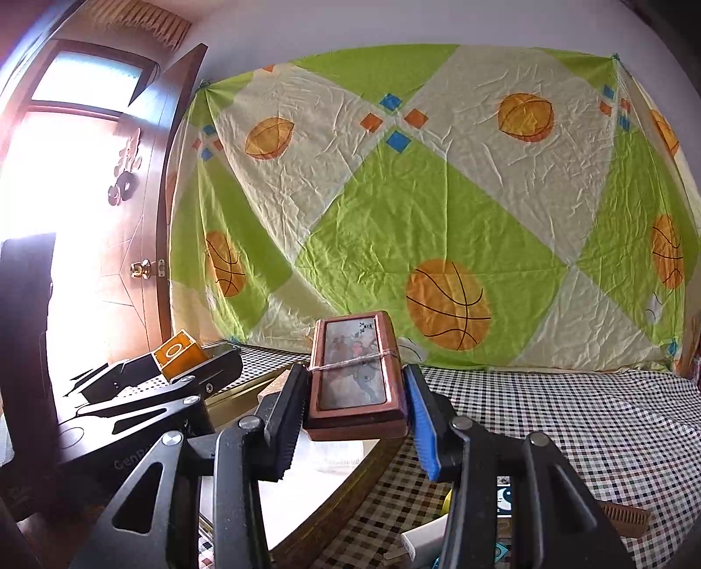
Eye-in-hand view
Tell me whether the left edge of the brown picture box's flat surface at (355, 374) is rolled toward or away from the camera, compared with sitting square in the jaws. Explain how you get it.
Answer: Normal (right, down, forward): (-0.19, -0.86, -0.47)
Line between the fingertips: (1.00, 0.00, -0.01)
Result: away from the camera
